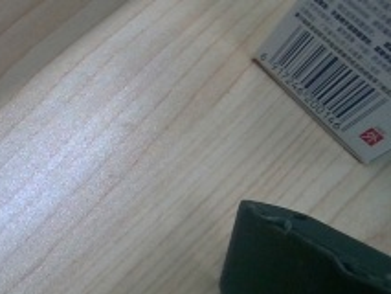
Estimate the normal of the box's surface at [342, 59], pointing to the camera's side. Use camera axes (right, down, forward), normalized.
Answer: [-0.64, 0.42, -0.65]
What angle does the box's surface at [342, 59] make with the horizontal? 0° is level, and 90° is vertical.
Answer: 89 degrees.
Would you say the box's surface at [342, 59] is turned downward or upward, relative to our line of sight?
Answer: Down.
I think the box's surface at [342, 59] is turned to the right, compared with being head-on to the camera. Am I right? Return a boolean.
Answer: False
